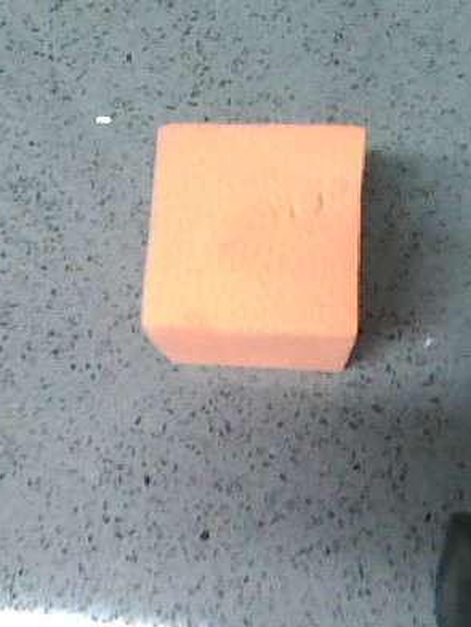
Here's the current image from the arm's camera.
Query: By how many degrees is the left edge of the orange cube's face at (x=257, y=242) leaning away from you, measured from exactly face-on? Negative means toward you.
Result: 2
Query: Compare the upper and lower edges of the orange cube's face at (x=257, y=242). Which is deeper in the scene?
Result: Upper.
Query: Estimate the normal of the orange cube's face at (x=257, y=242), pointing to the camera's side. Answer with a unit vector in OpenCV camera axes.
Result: (-0.05, -0.21, -0.98)
